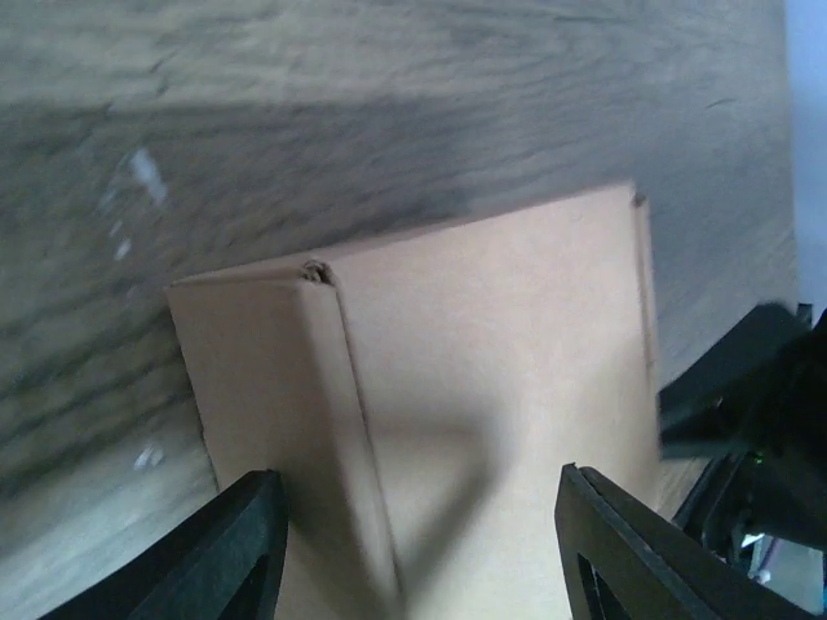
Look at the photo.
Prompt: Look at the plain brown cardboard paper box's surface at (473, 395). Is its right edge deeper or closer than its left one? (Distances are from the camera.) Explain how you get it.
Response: Normal (right, down, forward): (0.66, 0.04, -0.75)
Result: deeper

